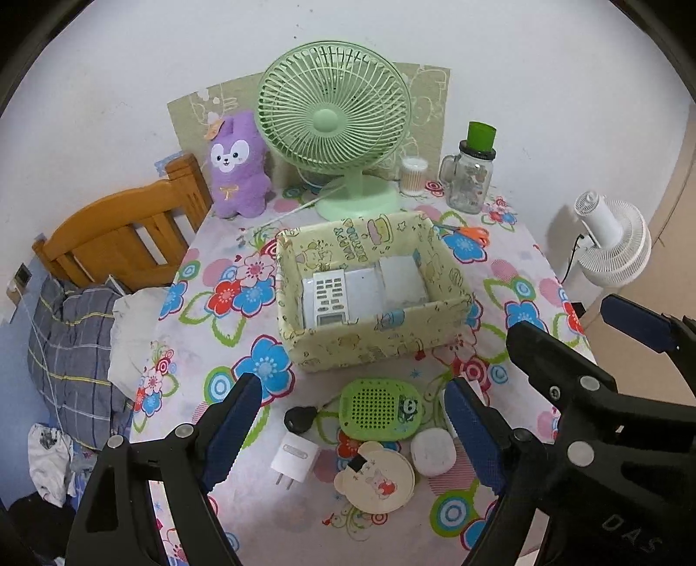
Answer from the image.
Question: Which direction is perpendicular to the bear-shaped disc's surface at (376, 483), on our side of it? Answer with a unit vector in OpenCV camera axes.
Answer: [-0.07, -0.64, -0.77]

